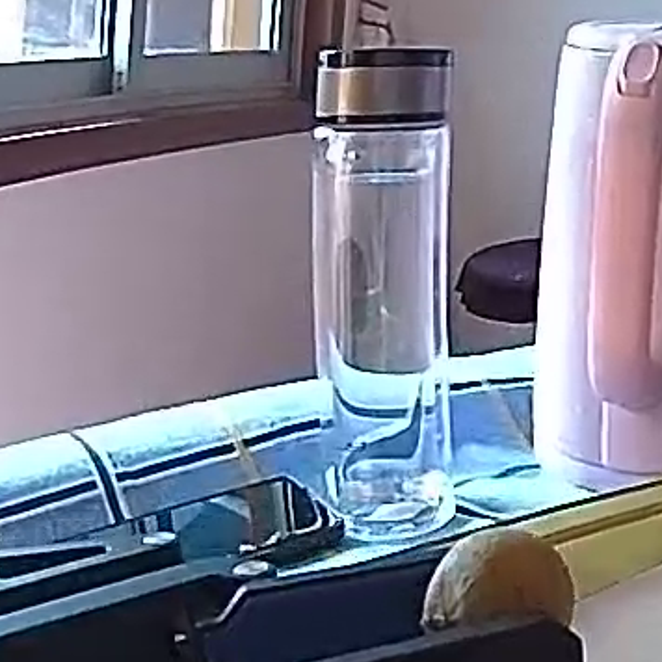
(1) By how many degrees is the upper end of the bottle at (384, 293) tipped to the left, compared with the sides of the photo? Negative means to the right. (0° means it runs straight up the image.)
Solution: 0
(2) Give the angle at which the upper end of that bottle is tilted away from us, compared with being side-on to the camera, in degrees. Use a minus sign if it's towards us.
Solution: -8
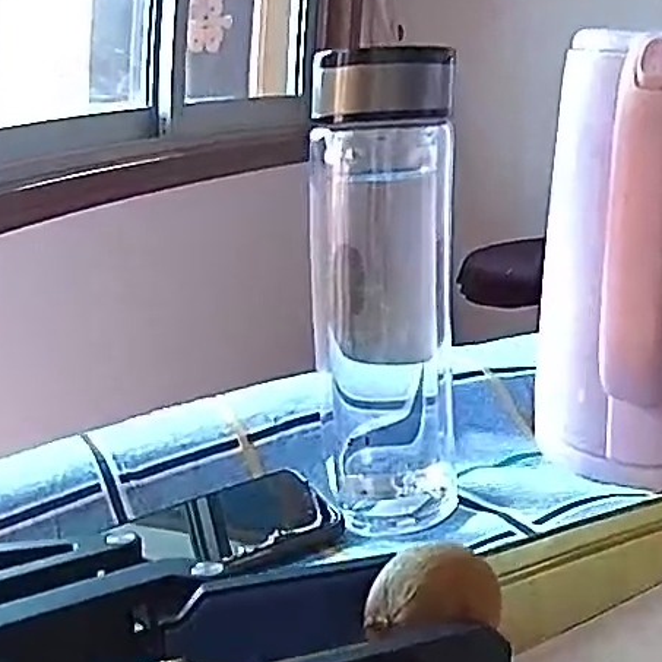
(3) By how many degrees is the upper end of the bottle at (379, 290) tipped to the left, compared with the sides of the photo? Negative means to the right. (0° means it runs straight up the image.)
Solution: 3
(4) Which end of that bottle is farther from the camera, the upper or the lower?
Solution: the lower end
